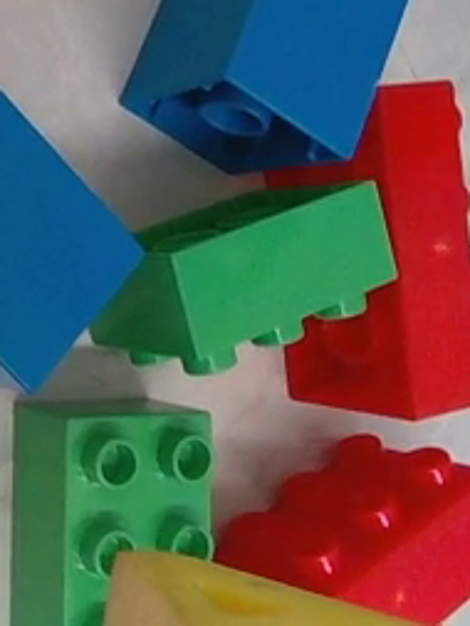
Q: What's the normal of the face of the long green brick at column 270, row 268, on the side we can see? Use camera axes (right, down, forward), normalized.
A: [0.65, 0.04, -0.76]
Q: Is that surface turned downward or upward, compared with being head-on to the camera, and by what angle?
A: 0°
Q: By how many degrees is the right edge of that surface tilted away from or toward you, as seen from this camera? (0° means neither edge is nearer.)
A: 42° away
